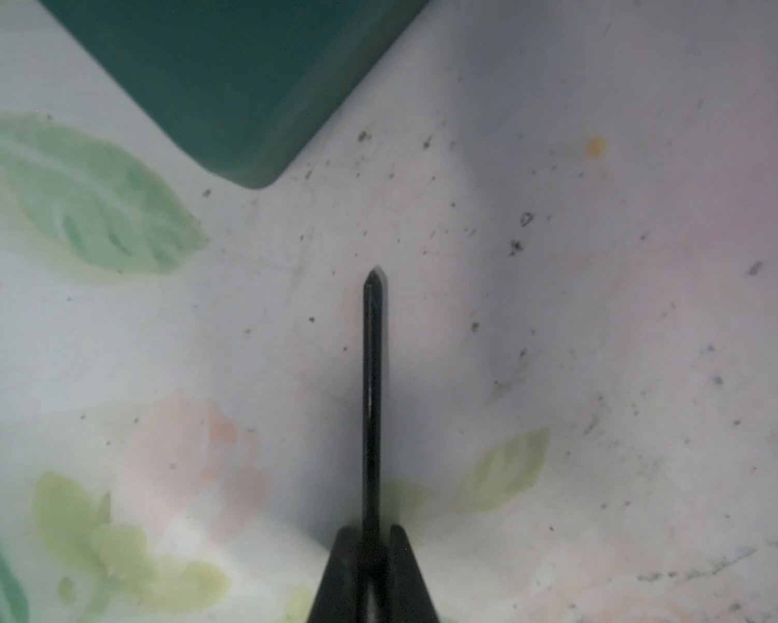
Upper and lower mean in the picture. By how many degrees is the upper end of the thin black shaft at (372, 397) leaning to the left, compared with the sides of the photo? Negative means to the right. -1
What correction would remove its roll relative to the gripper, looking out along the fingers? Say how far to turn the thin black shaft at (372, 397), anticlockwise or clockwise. Turn it anticlockwise by 1°.
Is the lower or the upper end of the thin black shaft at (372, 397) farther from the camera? Lower.
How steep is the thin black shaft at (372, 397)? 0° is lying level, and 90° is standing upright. 2°.
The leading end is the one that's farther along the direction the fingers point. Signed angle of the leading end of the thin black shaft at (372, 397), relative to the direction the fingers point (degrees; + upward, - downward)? 74
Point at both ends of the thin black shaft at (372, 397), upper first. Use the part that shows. (373, 270) and (370, 542)
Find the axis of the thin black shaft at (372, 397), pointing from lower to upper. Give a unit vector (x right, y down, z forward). [0.02, -0.99, -0.14]
